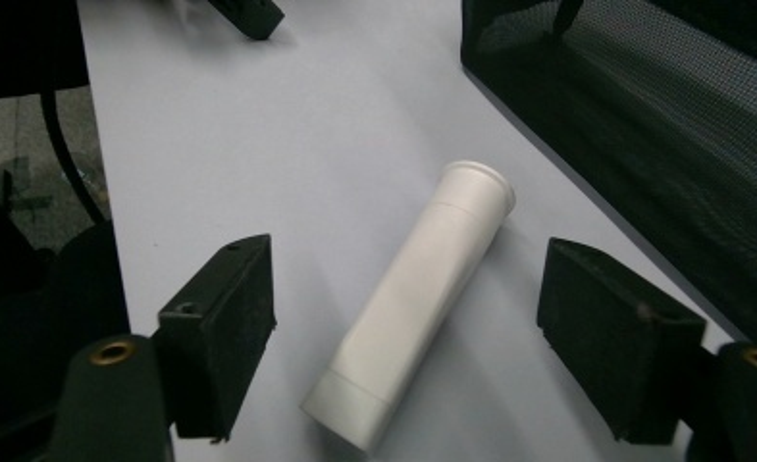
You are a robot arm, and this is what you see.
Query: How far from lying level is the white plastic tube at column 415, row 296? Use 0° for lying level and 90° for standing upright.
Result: 0°
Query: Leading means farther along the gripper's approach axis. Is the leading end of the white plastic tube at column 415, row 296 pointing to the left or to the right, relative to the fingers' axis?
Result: Right
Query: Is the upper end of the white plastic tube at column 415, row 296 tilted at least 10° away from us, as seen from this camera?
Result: Yes
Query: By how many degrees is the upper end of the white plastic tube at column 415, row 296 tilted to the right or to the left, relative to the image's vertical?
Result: 30° right
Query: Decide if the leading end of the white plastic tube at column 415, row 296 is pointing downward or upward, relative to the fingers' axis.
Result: Up
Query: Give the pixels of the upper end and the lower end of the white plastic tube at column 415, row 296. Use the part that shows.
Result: column 489, row 168 and column 336, row 431
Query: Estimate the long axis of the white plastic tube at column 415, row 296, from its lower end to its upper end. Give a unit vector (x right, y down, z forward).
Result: x=0.50, y=-0.73, z=0.46
